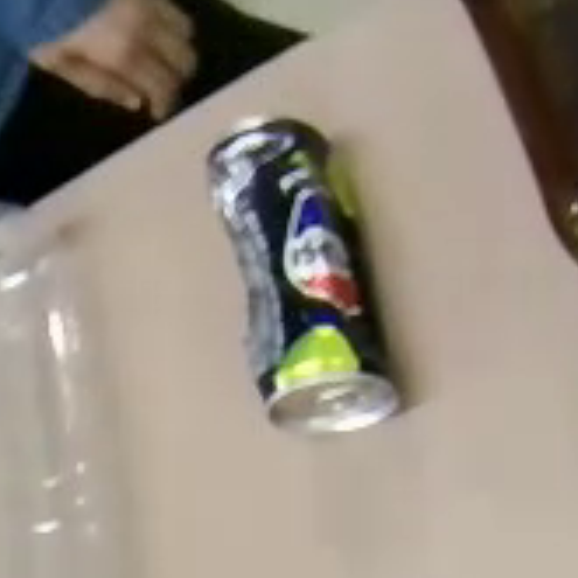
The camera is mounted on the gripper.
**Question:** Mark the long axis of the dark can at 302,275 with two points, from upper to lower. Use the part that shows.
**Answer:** 256,118 and 339,433

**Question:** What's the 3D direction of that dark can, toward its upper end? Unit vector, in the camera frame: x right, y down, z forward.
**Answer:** [-0.18, -0.88, 0.44]

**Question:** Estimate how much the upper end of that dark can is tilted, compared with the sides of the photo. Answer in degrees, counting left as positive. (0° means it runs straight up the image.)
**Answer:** 15

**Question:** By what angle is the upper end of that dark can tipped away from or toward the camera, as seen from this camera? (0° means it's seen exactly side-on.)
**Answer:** Away from the camera by 27 degrees.

